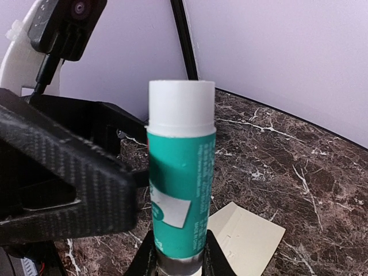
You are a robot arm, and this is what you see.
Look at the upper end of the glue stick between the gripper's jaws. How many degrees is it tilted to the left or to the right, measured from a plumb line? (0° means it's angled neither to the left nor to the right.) Right by 21°
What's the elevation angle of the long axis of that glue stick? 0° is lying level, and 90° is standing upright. 59°
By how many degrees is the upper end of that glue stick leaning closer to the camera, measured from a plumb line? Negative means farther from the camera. -25
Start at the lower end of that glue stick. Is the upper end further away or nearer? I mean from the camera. Nearer
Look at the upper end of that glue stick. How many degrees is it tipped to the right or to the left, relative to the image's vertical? Left by 1°
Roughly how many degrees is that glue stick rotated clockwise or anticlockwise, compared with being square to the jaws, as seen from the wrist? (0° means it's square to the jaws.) 0°
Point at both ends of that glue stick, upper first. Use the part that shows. (x=179, y=80) and (x=181, y=275)
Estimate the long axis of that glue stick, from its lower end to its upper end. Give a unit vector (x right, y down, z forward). x=-0.01, y=-0.97, z=-0.25
